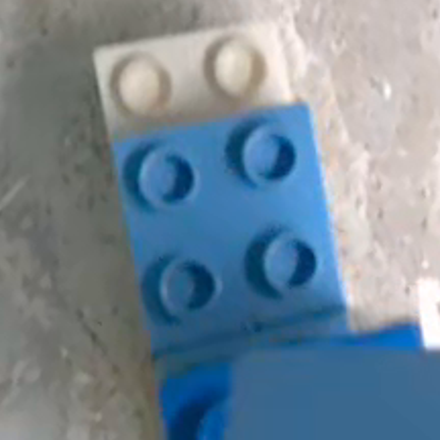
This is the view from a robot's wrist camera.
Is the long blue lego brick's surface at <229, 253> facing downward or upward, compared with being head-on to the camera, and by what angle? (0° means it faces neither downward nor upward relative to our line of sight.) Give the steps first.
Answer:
Normal (right, down, forward): [-0.08, 0.08, -0.99]
Result: Downward by 6°.
